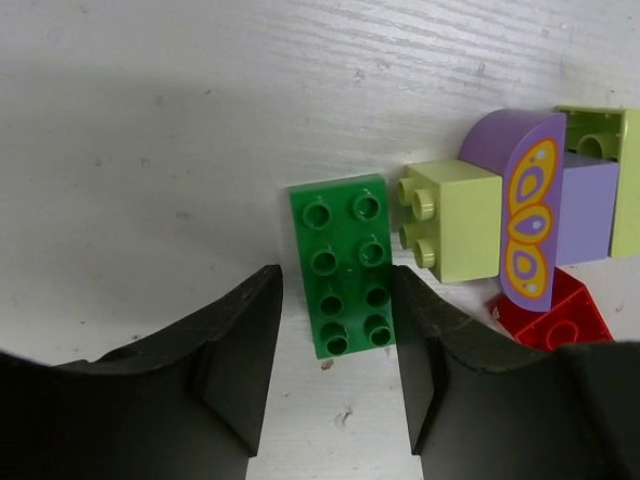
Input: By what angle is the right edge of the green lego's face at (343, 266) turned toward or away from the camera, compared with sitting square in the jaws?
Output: 9° away from the camera
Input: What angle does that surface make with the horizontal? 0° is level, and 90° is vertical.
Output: 1°
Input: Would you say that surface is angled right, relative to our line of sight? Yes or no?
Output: Yes
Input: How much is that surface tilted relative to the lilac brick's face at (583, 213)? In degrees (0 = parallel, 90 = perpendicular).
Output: 2°
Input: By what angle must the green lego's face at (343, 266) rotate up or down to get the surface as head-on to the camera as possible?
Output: Turn it 23° up
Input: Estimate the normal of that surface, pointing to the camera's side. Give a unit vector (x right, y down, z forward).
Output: [0.09, 0.32, -0.94]
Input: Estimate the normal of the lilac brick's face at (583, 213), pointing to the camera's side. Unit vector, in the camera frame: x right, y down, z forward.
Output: [0.12, 0.33, -0.94]
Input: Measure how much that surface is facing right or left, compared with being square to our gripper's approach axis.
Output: 13° right
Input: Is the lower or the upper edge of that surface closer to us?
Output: The upper edge
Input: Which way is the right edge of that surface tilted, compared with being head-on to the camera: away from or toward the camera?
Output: Away from the camera
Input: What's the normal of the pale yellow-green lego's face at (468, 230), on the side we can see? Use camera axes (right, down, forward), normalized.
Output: [0.05, 0.34, -0.94]
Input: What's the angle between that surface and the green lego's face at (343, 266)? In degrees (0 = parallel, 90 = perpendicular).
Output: 2°
